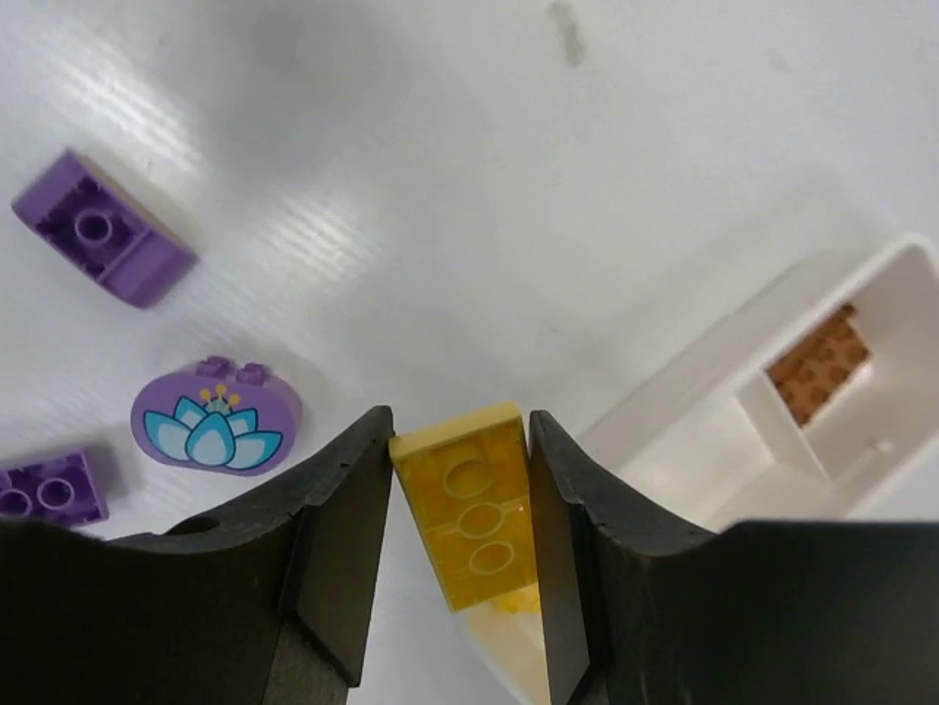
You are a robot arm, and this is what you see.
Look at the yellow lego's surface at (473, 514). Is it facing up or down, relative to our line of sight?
Down

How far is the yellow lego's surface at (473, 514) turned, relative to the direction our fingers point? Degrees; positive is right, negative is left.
13

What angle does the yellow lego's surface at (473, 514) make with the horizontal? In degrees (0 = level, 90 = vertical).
24 degrees

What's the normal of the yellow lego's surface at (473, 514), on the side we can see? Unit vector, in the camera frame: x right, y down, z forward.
[0.18, 0.51, -0.84]

